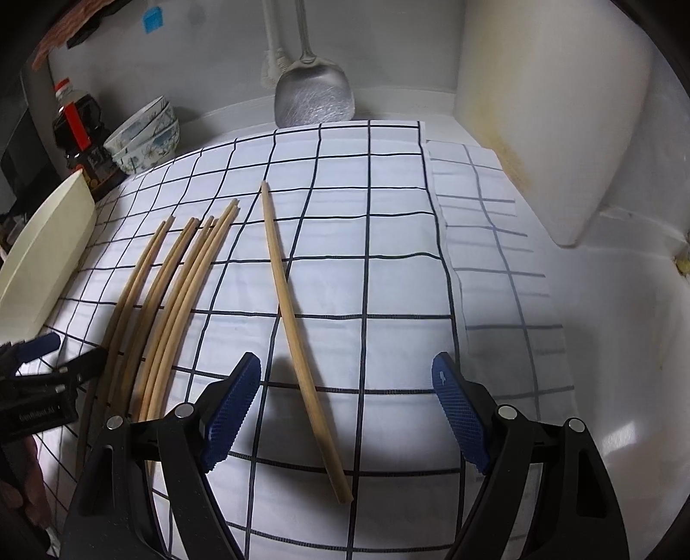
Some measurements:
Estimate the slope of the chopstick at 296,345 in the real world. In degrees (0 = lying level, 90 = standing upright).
0°.
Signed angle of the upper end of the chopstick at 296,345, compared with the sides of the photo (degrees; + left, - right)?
15
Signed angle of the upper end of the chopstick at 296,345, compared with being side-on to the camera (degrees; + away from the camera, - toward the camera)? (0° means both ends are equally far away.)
39
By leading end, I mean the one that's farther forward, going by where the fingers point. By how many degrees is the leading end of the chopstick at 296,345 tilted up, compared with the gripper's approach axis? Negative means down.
41
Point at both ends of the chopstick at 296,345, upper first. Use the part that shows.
262,181 and 346,503
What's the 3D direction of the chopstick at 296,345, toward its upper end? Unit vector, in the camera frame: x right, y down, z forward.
[-0.31, -0.76, 0.57]
